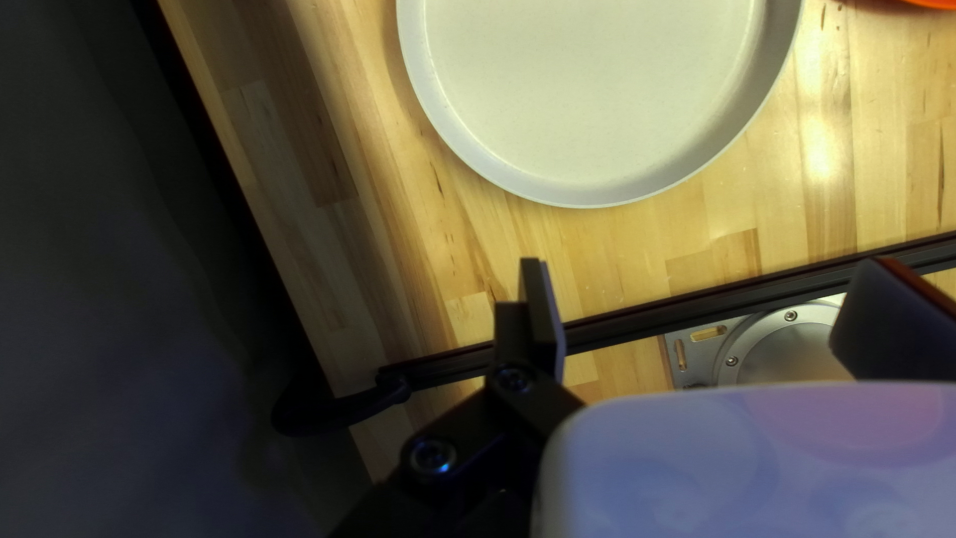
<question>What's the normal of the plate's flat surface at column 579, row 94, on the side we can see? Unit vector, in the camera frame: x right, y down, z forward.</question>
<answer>[-0.02, 0.32, -0.95]</answer>
